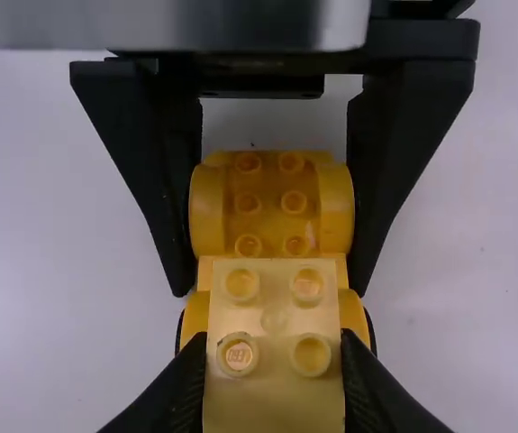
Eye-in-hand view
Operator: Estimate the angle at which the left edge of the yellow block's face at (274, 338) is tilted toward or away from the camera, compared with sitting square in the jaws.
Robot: 1 degree toward the camera
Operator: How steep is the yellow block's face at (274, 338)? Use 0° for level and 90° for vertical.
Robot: 2 degrees
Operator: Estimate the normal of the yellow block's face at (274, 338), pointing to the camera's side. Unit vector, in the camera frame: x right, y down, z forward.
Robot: [-0.03, -0.43, -0.90]
